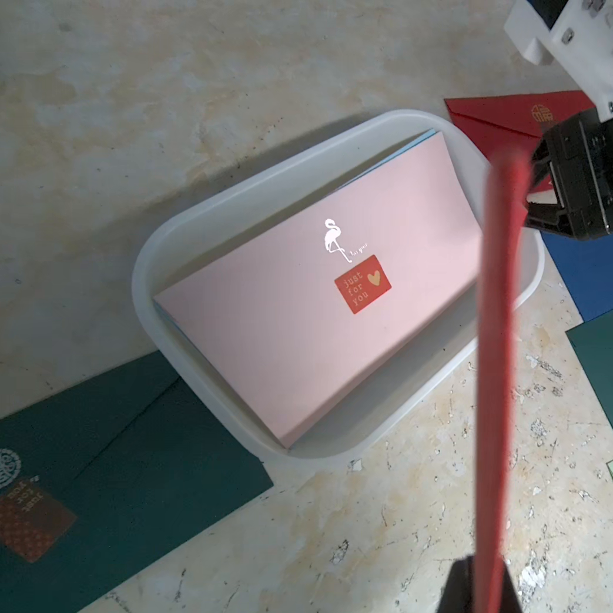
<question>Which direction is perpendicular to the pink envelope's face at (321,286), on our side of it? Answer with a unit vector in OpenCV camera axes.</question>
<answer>(0.26, 0.06, -0.96)</answer>
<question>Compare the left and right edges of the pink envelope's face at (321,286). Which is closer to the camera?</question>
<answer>left</answer>
